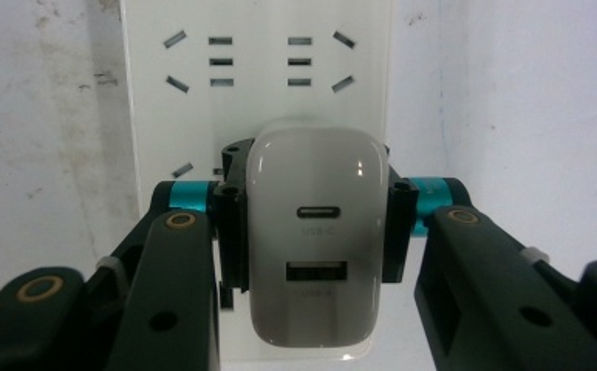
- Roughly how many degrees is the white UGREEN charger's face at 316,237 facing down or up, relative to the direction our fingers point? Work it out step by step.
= Normal (right, down, forward): x=0.06, y=0.21, z=-0.98
Fingers: x=-0.07, y=-0.31, z=0.95
Result: Up by 6 degrees
